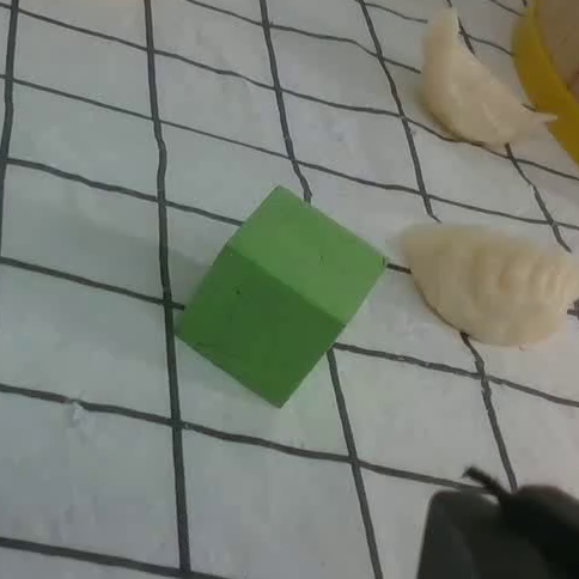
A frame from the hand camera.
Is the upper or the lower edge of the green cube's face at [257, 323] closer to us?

upper

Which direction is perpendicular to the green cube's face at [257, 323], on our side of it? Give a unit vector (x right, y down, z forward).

[-0.34, 0.49, -0.80]

